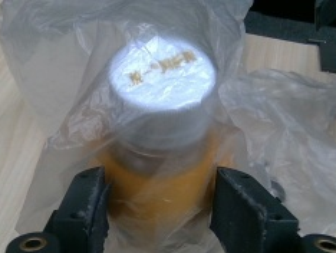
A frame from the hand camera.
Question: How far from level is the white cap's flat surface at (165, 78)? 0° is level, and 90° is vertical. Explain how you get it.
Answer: Normal (right, down, forward): [0.07, -0.52, -0.85]
Up: [0.06, -0.64, -0.77]
Result: 8 degrees.

